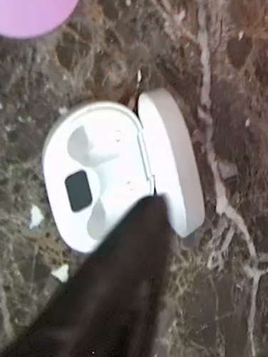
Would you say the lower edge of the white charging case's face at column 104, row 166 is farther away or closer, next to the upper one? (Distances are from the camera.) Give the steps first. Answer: Normal (right, down, forward): x=0.36, y=0.30, z=-0.88
Result: Farther away.
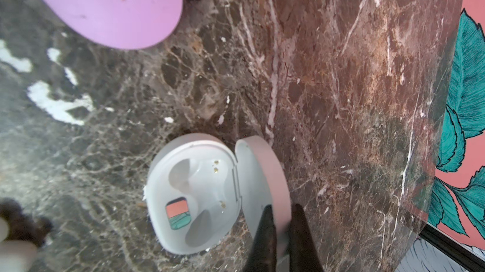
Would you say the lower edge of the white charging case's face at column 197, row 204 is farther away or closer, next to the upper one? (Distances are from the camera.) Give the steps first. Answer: Normal (right, down, forward): x=0.41, y=0.36, z=-0.84
Result: Farther away.
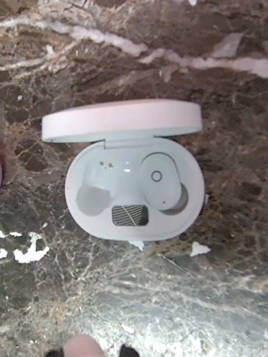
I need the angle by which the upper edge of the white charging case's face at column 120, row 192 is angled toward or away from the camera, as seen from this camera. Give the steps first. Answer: Normal (right, down, forward): x=-0.19, y=0.03, z=-0.98
Result: 4 degrees toward.
